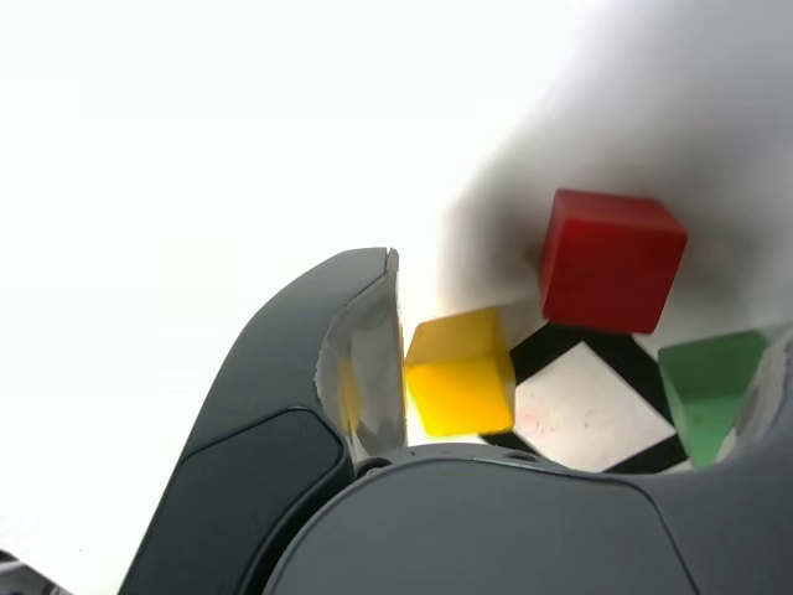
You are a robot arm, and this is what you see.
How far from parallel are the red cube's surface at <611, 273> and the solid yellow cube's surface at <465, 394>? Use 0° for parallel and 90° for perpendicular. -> 1 degree
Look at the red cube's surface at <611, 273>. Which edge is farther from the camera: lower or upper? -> Lower
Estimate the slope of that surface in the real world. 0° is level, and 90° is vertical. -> 0 degrees
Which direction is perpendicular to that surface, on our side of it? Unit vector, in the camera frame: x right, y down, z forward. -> [-0.21, 0.46, -0.87]
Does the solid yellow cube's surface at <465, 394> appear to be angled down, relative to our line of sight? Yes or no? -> Yes
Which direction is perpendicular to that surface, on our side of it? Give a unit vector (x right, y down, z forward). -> [-0.22, 0.43, -0.87]
